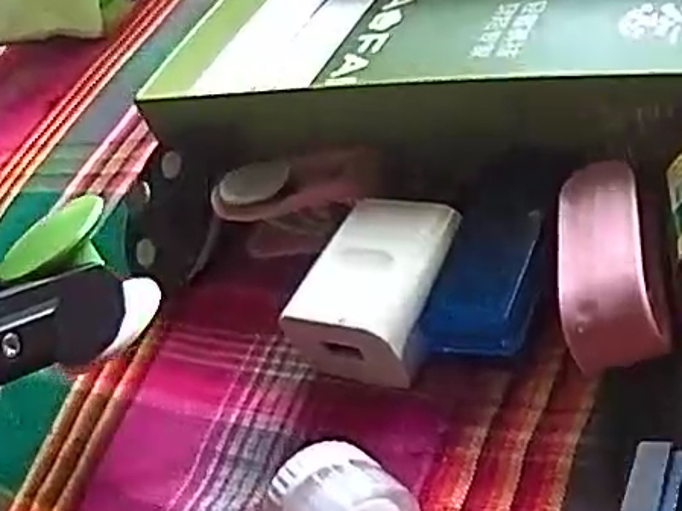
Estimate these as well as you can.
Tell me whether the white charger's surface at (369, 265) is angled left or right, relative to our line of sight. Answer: Left
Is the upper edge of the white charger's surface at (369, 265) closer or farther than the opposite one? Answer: Farther
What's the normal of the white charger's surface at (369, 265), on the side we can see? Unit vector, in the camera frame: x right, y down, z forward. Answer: x=-0.39, y=-0.70, z=-0.60
